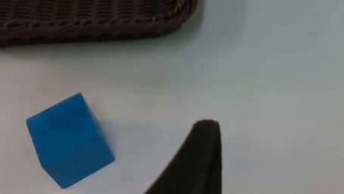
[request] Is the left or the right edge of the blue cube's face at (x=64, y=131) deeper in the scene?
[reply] left
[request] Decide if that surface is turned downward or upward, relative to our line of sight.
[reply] up
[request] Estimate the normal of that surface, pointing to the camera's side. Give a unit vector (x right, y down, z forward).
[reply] x=-0.17, y=-0.52, z=-0.84
